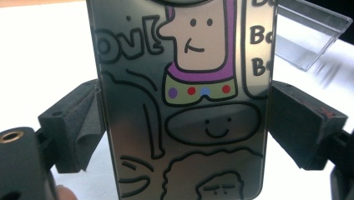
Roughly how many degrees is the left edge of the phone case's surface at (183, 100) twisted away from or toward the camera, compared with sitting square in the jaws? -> toward by 5 deg
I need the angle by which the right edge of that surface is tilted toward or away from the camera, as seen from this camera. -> away by 7 deg
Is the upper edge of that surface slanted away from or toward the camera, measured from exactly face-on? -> toward
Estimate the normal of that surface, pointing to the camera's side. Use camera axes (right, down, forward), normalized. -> (0.09, 0.24, -0.97)
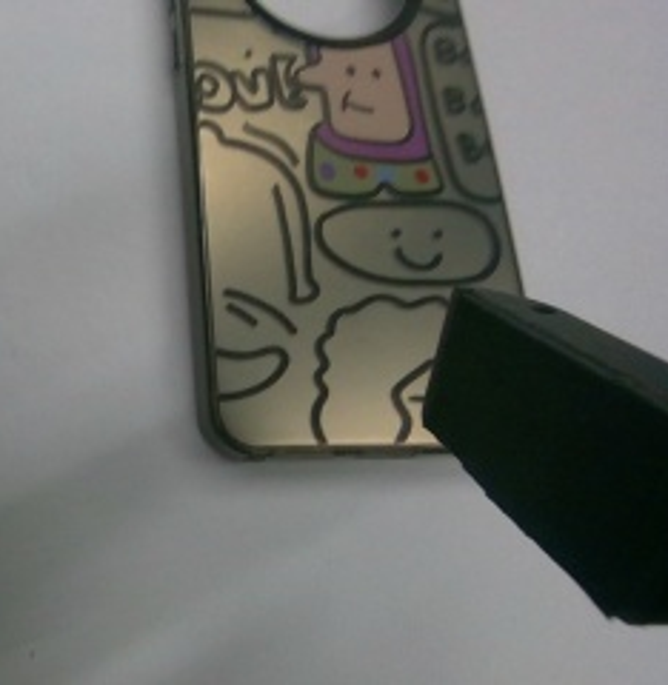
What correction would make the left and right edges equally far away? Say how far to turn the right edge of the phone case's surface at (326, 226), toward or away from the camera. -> turn it toward the camera by 29 deg
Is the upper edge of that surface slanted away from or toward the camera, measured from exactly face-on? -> away
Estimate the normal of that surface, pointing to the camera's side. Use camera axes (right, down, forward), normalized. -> (0.46, -0.27, -0.85)
